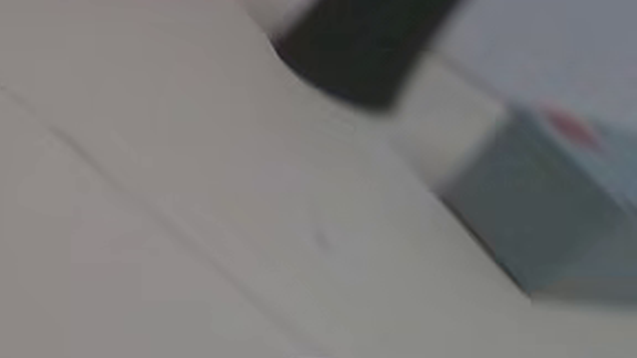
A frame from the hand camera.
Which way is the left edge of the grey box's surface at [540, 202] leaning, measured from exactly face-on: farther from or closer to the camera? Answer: farther from the camera
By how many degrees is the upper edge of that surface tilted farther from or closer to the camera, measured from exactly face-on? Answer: 11 deg farther from the camera
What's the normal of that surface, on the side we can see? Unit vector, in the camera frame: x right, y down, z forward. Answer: [-0.57, -0.19, -0.80]
